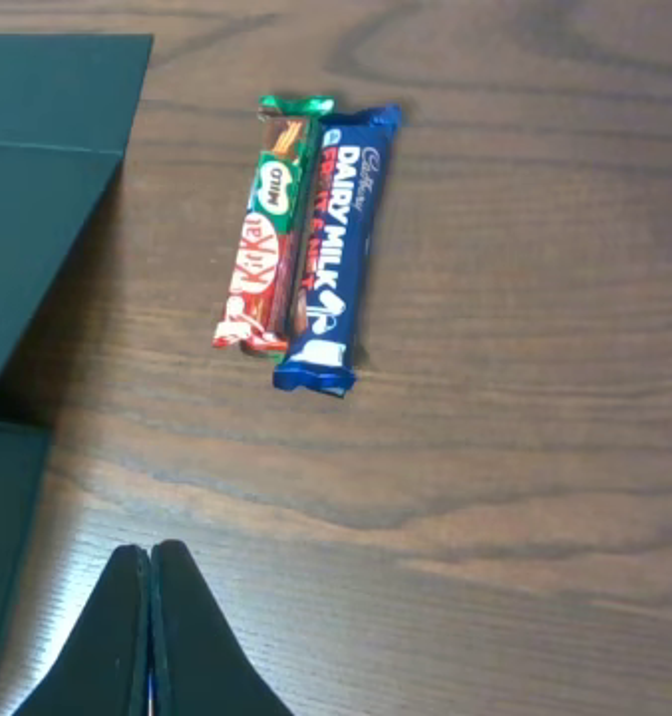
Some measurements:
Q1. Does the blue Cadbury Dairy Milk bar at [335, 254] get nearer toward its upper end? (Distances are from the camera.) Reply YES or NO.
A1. NO

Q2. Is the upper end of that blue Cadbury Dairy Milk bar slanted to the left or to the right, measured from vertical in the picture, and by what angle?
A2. 9° right

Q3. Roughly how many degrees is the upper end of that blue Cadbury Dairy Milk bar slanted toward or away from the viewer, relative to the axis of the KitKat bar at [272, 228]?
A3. 2° away

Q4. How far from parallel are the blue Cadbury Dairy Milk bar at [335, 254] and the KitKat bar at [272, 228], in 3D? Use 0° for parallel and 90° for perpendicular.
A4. 2°

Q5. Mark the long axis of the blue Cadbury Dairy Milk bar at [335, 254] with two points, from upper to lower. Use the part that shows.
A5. [358, 103] and [313, 394]

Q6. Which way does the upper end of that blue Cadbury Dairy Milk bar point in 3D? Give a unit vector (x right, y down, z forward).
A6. [0.15, -0.98, 0.16]

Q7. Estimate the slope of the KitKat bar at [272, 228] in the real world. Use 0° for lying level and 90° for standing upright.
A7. 0°

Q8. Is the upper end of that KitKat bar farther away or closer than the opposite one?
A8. Farther away

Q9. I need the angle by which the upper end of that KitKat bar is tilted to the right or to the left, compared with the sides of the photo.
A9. 11° right

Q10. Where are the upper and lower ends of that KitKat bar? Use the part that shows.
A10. [297, 94] and [248, 353]

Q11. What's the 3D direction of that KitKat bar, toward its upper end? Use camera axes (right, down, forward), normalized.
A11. [0.17, -0.98, 0.13]

